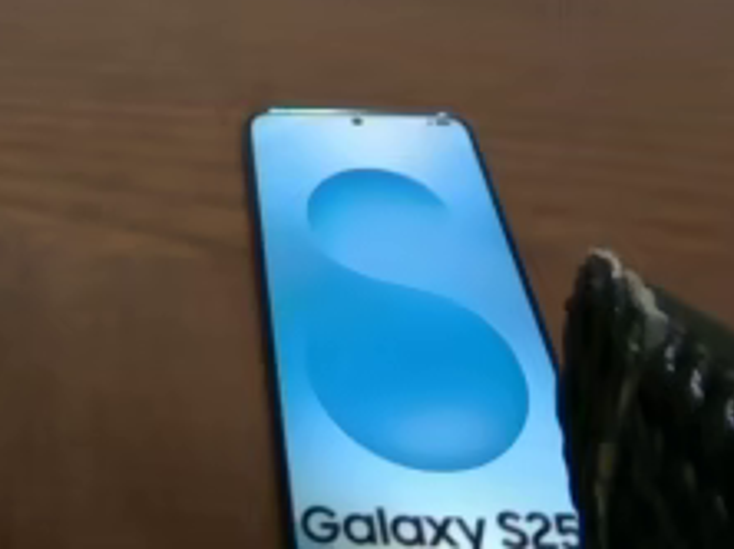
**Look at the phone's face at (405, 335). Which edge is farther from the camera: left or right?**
The right edge

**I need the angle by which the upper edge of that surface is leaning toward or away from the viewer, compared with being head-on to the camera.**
40° away from the viewer

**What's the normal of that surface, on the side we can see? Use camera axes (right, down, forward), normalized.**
x=0.15, y=-0.66, z=-0.73

